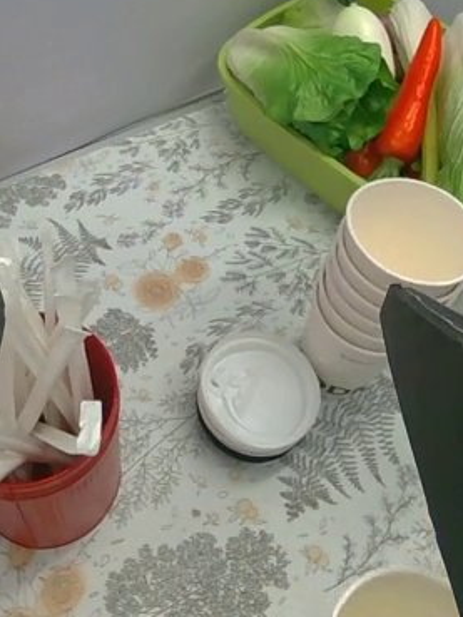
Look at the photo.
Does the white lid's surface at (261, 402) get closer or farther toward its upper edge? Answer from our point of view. farther
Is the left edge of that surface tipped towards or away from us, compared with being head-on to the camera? towards us
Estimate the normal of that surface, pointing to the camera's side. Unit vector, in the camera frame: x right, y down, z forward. (0.26, -0.42, -0.87)
